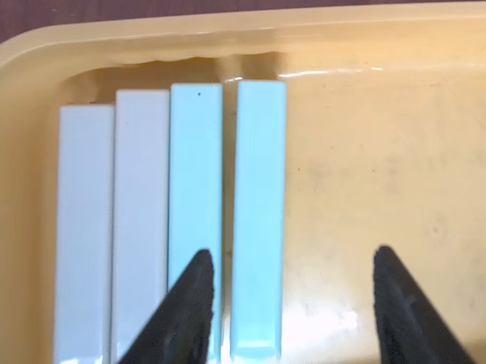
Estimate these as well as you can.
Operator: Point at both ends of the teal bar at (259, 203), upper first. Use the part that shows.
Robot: (262, 81) and (256, 360)
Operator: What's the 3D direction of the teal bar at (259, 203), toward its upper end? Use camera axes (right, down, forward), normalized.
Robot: [0.00, -0.97, -0.25]
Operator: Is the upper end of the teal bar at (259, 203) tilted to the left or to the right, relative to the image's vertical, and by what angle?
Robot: To the right by 1°
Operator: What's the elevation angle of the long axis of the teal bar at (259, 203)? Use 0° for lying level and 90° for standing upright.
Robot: 2°
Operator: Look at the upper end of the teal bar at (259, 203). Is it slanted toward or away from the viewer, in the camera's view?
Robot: Toward the viewer
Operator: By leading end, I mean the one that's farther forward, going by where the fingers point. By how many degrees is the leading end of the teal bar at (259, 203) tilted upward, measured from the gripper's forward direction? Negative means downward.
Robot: 59
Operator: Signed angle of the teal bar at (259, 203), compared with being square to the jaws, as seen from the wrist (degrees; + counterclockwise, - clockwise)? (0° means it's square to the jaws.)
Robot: -1
